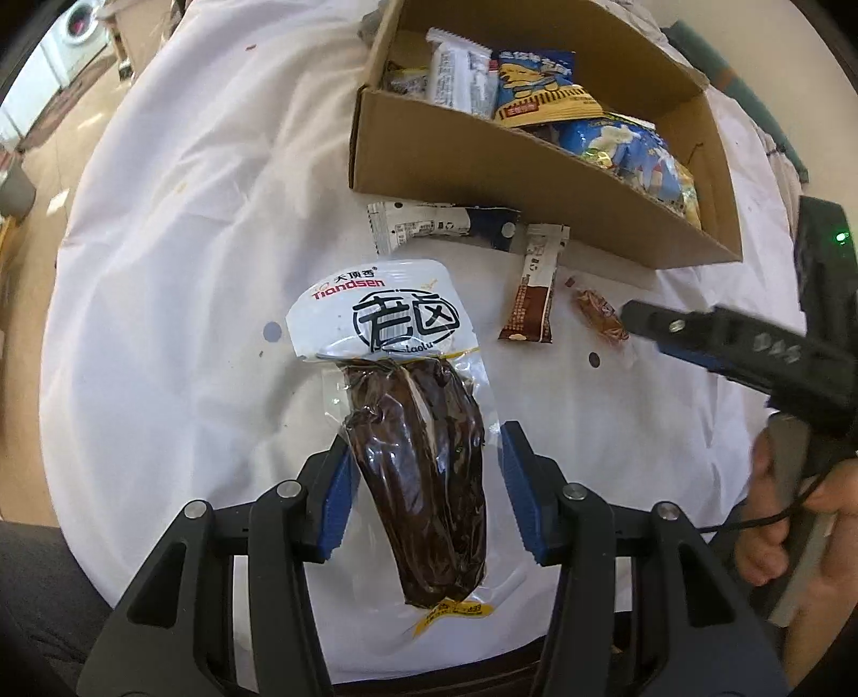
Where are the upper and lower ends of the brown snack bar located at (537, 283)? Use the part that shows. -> (546, 221) and (525, 344)
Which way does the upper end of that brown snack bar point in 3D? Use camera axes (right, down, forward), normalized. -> (0.29, -0.92, 0.27)
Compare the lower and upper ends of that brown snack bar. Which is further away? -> the upper end
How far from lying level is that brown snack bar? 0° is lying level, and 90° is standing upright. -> 0°
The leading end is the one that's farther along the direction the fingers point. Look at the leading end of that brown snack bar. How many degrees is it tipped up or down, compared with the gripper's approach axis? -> up by 58°
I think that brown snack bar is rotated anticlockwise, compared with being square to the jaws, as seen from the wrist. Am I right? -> no
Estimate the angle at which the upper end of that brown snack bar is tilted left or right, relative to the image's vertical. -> right by 10°
